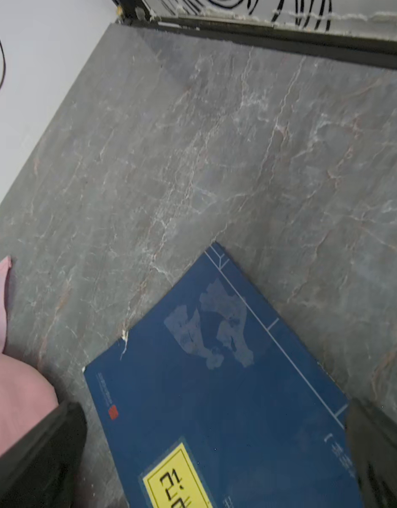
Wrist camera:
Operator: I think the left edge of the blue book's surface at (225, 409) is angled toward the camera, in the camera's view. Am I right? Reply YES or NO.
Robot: NO
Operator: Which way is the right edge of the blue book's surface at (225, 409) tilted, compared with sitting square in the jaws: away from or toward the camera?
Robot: Toward.
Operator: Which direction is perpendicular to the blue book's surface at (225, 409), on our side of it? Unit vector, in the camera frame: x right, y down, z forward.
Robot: x=-0.49, y=-0.35, z=-0.80
